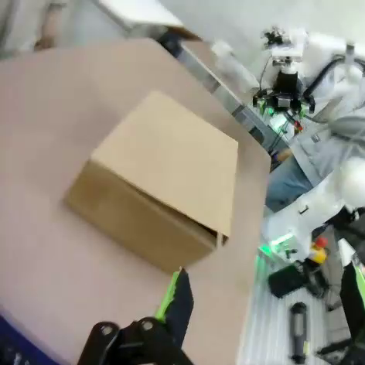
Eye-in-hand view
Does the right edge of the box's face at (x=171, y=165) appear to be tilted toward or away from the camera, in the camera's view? away from the camera
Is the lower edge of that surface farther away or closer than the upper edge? closer
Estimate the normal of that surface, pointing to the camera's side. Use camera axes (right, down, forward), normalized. [0.49, -0.64, -0.60]
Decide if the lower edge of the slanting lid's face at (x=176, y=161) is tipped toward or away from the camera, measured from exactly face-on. toward the camera
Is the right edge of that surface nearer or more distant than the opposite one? more distant
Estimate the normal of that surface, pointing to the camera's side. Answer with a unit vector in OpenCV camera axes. [0.49, -0.64, -0.60]
